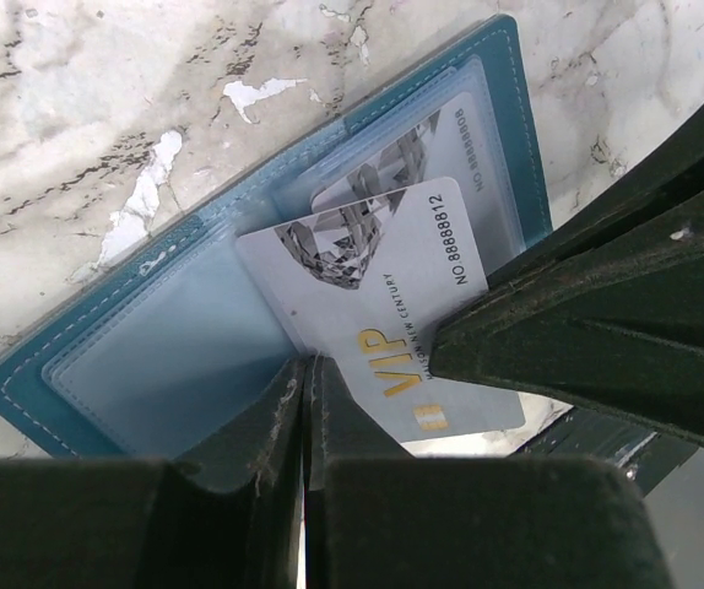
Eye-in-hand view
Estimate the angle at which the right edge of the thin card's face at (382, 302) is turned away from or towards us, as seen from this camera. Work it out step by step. Normal (right, down, forward): x=-0.10, y=0.53, z=-0.84
Result: 4 degrees towards
